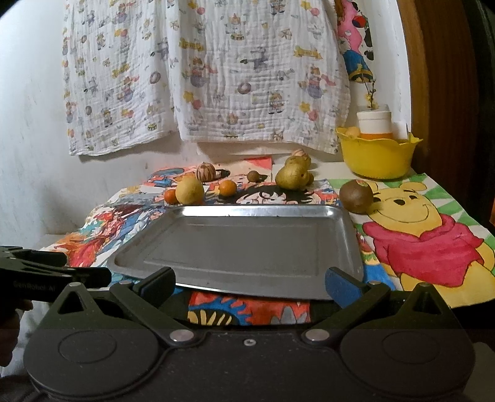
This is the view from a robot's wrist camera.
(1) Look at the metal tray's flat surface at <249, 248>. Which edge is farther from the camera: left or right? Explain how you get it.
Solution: Normal (right, down, forward): [-0.12, -0.92, -0.38]
Result: Left.
